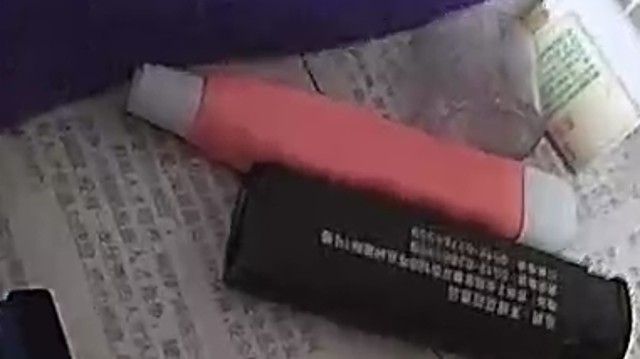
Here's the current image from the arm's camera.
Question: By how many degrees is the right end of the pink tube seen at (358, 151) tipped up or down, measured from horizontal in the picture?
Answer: down by 16°

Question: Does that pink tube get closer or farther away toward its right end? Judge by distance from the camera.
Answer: farther away

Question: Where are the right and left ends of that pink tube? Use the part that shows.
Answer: (581, 217) and (132, 86)

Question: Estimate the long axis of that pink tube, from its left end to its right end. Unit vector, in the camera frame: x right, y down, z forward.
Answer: (0.92, 0.26, 0.29)

